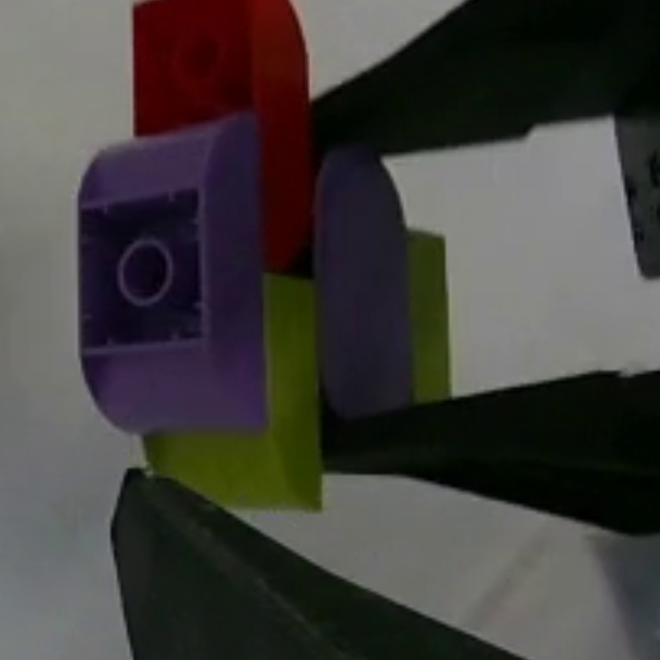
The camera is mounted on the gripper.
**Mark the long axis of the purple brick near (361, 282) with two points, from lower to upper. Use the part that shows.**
(369, 414) and (353, 149)

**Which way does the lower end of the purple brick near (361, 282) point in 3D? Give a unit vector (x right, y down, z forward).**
(0.06, 0.99, -0.08)

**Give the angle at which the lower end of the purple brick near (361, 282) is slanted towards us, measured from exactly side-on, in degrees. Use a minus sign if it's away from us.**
7

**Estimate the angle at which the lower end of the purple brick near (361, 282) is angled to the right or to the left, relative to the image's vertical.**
Right by 4 degrees.

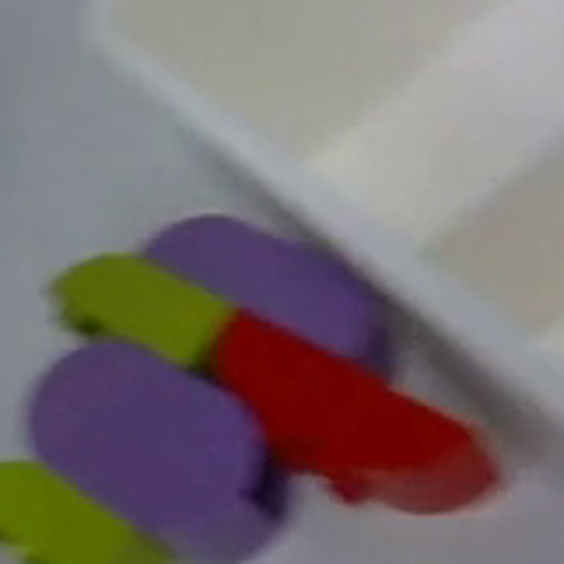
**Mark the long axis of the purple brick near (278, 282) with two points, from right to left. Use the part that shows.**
(402, 345) and (160, 222)

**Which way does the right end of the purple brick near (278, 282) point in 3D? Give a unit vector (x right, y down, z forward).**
(0.75, 0.44, -0.48)

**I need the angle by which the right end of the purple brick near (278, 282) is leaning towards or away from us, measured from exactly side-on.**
Towards by 29 degrees.

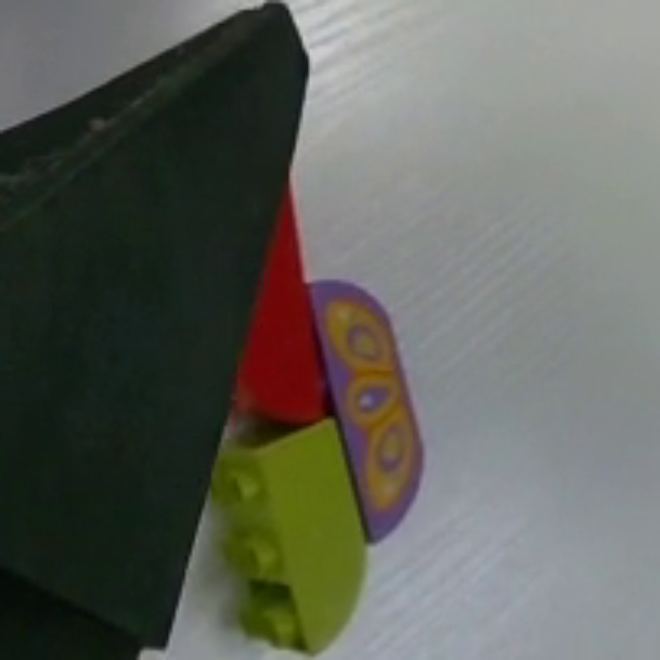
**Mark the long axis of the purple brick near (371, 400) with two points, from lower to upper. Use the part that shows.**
(405, 531) and (338, 276)

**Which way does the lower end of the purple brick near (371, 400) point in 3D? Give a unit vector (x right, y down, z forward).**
(0.28, 0.95, 0.09)

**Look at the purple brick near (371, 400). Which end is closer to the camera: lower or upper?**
Upper.

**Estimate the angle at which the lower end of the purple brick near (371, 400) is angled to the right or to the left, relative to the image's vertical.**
Right by 15 degrees.

